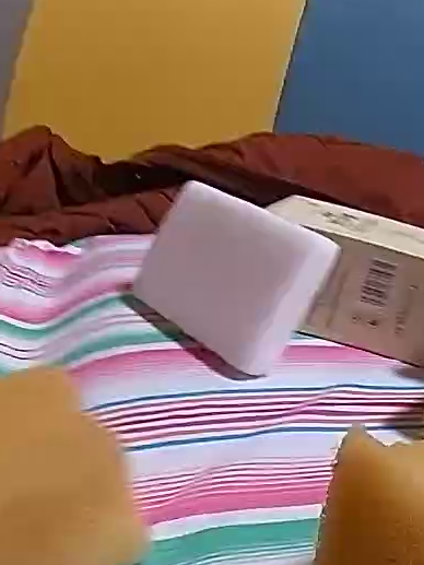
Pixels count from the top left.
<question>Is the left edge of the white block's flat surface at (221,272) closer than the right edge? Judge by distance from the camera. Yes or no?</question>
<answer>No</answer>
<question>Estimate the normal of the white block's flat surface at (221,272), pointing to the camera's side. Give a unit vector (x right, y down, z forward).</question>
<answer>x=-0.70, y=-0.27, z=-0.66</answer>
